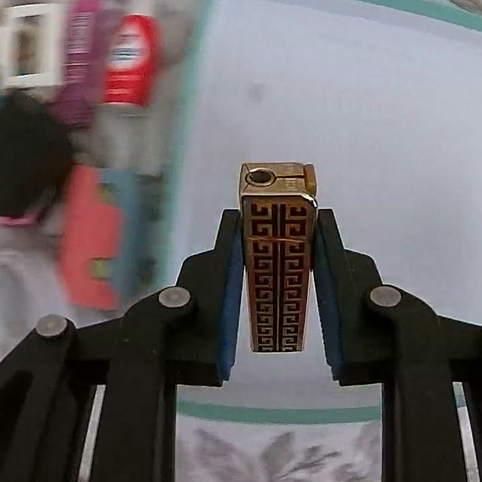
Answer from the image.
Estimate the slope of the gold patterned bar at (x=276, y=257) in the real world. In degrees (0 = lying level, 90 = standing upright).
31°

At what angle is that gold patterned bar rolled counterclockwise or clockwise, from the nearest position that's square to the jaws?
2° counterclockwise

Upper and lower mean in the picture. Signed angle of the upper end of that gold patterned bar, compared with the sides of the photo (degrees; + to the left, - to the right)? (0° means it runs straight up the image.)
1

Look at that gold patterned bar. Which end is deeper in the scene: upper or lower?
the lower end

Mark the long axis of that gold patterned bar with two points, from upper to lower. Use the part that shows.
(x=275, y=162) and (x=278, y=352)

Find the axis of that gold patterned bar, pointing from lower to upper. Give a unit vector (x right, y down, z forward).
x=-0.05, y=-0.83, z=-0.56

